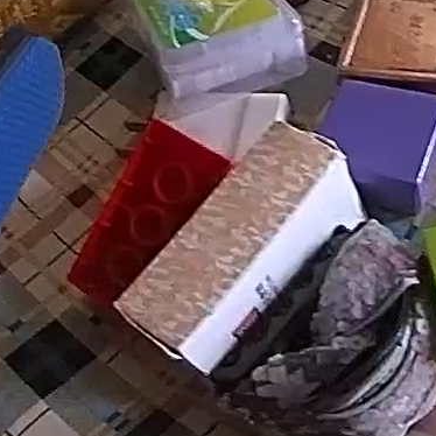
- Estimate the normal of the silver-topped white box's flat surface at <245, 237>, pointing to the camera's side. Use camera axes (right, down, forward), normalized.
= x=-0.22, y=-0.46, z=-0.86
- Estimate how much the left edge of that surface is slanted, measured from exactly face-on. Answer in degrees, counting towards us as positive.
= -13
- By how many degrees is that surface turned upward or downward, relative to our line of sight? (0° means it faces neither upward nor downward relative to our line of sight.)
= Upward by 26°.
